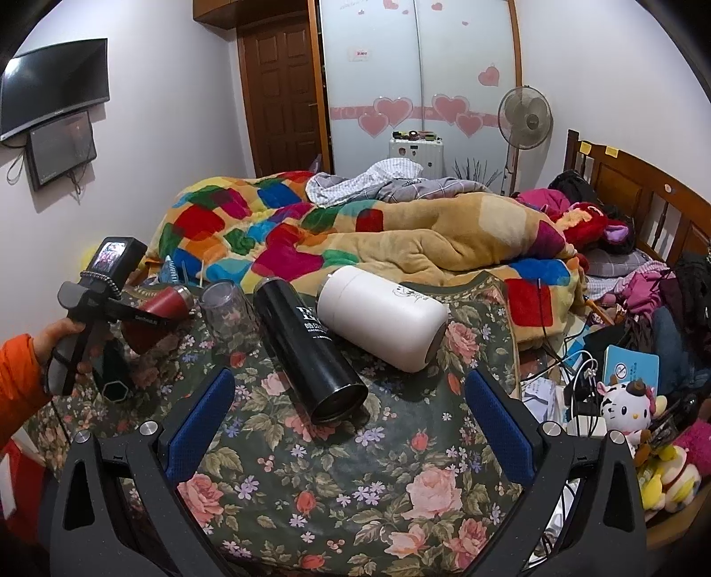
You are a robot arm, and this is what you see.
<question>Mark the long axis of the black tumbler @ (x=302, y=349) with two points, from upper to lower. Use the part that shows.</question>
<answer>(x=261, y=280) and (x=347, y=415)</answer>
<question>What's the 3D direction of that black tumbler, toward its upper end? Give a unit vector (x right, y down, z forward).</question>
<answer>[-0.54, -0.51, 0.67]</answer>
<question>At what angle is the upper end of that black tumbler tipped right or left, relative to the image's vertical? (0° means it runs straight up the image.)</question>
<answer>33° left</answer>
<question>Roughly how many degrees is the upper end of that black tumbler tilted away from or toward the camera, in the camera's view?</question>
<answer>43° away</answer>
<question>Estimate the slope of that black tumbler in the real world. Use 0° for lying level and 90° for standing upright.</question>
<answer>0°</answer>
